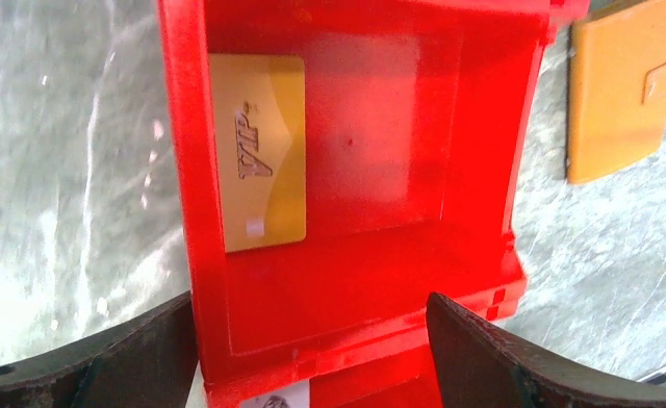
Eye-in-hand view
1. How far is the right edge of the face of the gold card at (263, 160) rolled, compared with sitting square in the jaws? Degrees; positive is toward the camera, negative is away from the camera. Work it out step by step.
Normal (right, down, forward): (0.47, 0.30, -0.83)
Line between the fingertips: (1.00, 0.00, -0.02)
Result: -29
